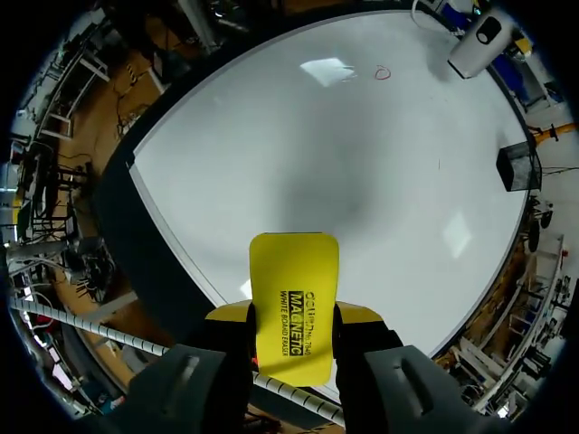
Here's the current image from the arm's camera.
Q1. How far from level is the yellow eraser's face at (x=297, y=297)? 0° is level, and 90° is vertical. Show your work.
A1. Normal (right, down, forward): (-0.03, -0.13, -0.99)
Up: (-0.04, 0.00, -1.00)
Result: 8°

